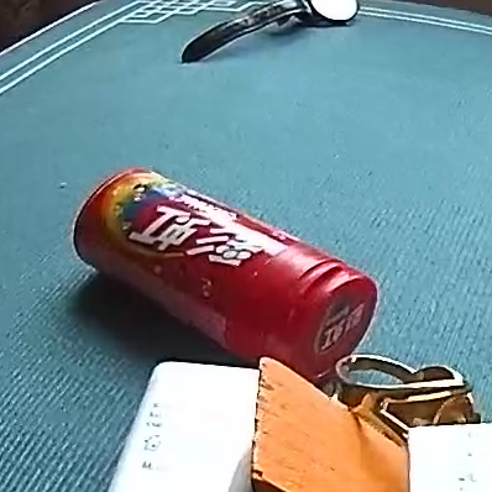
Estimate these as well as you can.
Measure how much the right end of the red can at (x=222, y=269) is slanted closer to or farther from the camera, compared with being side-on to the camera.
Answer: 38° closer to the camera
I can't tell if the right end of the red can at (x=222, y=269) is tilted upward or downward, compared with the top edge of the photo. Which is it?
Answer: downward
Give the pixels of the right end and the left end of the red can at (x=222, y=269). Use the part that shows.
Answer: (x=363, y=340) and (x=83, y=201)
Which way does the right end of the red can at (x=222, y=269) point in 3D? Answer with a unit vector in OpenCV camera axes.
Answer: [0.73, 0.35, -0.58]
